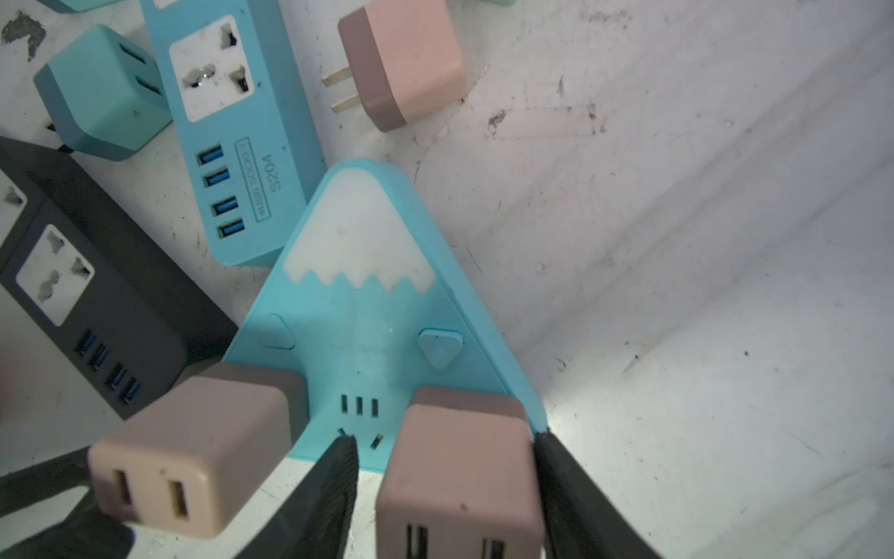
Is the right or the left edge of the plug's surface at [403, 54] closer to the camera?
Right
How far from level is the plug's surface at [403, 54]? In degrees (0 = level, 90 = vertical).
3 deg
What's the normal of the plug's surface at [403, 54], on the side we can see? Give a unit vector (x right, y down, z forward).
(-0.08, 0.06, -0.99)
